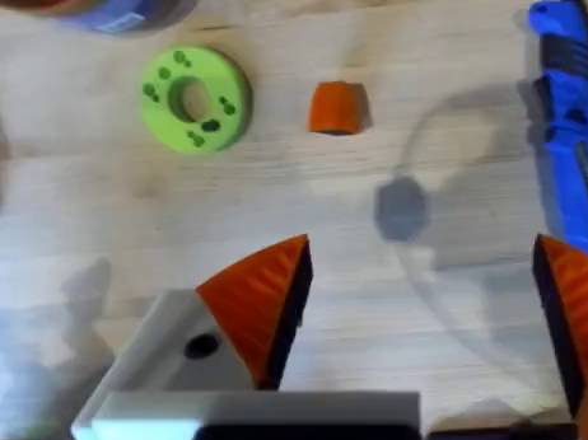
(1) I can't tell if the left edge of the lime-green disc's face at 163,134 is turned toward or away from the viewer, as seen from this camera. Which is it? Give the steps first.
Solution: Normal (right, down, forward): x=-0.29, y=0.15, z=-0.94
Result: Away
